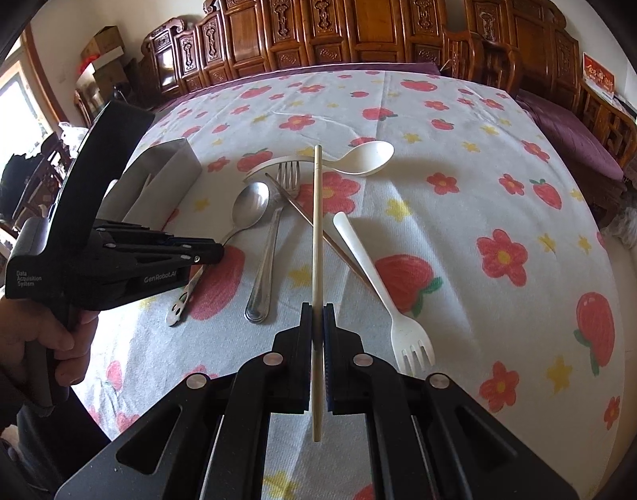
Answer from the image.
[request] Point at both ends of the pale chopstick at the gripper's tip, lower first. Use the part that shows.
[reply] x=316, y=441 and x=318, y=144
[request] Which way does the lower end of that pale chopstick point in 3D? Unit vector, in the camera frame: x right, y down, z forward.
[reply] x=0.00, y=0.90, z=-0.43
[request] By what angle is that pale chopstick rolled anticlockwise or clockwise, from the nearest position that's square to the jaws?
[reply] 0 degrees
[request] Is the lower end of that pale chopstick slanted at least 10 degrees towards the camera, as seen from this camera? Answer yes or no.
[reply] yes
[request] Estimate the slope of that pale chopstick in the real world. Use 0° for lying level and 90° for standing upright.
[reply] 9 degrees
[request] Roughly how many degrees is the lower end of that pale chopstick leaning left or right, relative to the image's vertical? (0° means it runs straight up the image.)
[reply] 0 degrees
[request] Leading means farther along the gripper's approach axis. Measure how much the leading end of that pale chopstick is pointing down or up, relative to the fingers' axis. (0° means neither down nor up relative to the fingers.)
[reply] 50 degrees up
